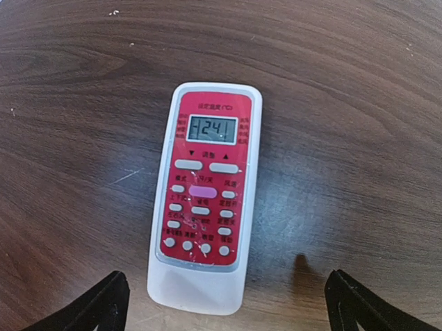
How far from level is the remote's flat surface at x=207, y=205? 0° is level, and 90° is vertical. 1 degree
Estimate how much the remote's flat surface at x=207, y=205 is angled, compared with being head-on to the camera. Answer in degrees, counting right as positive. -8
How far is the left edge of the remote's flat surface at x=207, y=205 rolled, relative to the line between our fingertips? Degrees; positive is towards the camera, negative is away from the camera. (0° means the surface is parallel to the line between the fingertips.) -3
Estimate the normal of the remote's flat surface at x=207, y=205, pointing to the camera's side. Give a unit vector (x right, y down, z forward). [-0.09, -0.18, -0.98]
